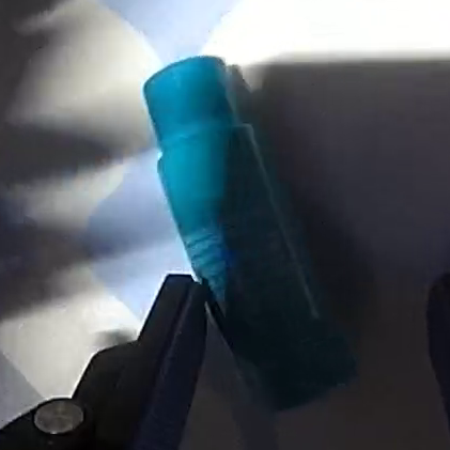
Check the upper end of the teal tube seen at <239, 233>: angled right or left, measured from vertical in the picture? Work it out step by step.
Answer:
Ends: upper <176, 62>; lower <307, 402>
Result: Left
